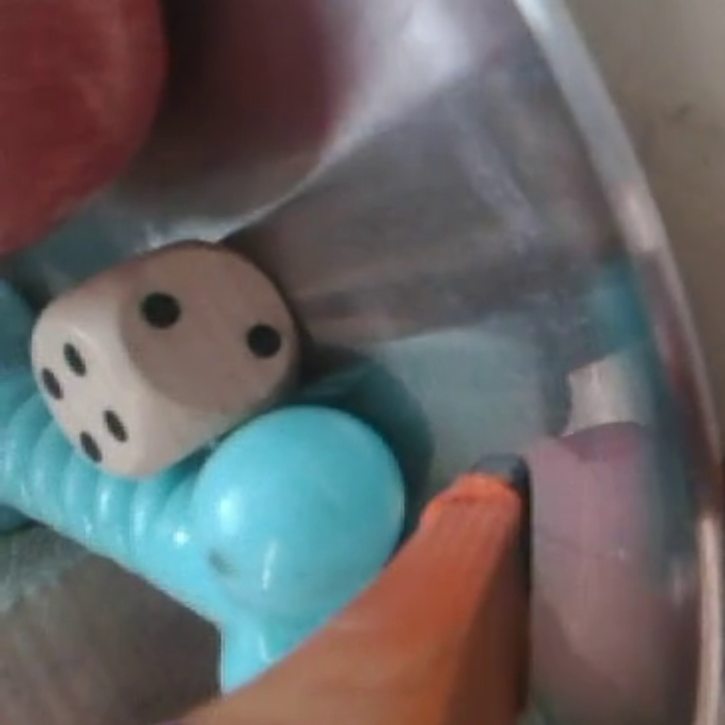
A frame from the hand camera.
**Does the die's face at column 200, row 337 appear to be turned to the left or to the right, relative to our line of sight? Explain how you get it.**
Normal (right, down, forward): [0.48, -0.16, -0.86]
Result: to the right

